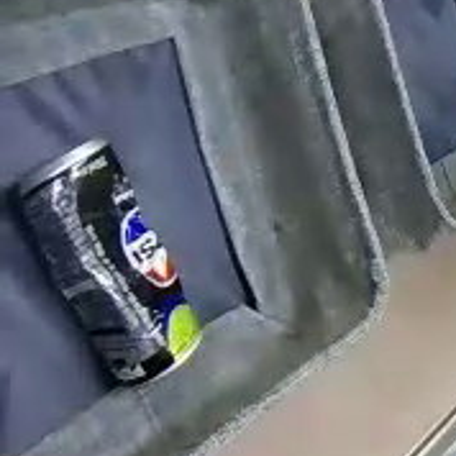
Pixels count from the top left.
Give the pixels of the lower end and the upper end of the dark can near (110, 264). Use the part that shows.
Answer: (168, 372) and (58, 154)
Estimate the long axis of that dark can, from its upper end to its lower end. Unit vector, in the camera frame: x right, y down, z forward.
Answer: x=0.45, y=0.86, z=0.23
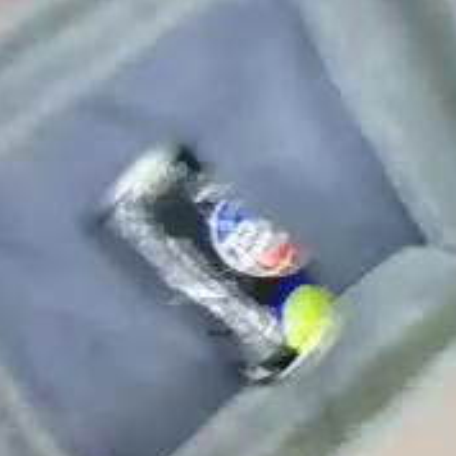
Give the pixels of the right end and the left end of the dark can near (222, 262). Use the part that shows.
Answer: (318, 353) and (129, 167)
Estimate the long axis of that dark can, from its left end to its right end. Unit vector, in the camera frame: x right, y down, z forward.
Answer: x=0.72, y=0.68, z=0.14
